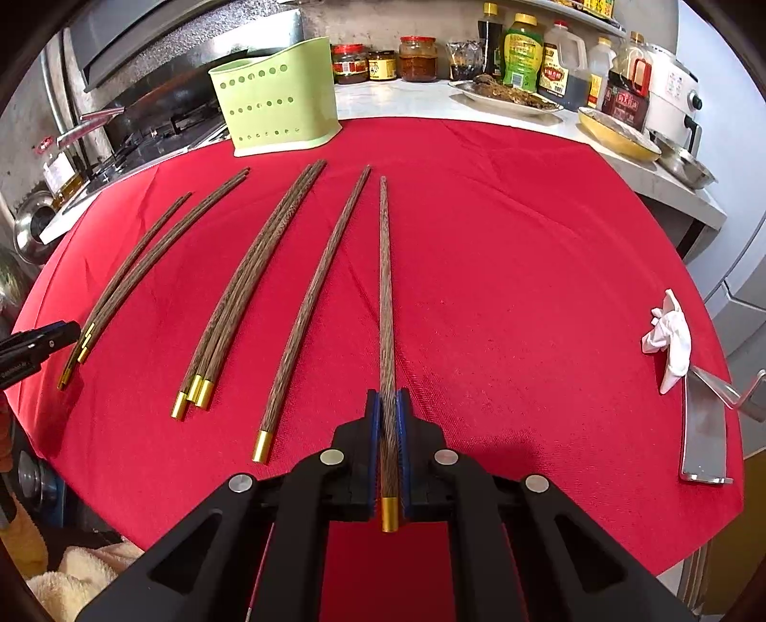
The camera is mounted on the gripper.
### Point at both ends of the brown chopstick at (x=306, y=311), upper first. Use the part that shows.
(x=368, y=165) and (x=258, y=462)

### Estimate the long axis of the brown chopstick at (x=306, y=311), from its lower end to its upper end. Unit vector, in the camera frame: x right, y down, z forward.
[0.17, -0.81, 0.56]

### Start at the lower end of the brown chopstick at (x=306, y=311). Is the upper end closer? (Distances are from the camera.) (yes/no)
no

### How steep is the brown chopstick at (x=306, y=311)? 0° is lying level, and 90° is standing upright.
0 degrees

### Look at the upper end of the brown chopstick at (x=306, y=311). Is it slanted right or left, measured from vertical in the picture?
right

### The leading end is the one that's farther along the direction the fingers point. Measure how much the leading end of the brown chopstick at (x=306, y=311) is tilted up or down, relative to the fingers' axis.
up by 43 degrees

